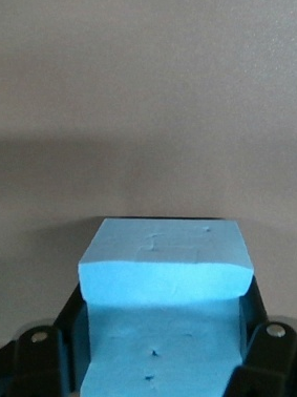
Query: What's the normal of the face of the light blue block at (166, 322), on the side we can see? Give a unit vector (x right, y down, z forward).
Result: x=-0.09, y=0.21, z=-0.97
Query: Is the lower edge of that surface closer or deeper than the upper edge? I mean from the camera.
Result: Deeper.
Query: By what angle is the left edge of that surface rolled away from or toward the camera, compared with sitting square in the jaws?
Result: Toward the camera by 1°.
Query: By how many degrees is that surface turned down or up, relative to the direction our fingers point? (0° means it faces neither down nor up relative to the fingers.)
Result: Up by 2°.
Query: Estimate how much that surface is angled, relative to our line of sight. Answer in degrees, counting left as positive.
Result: 2
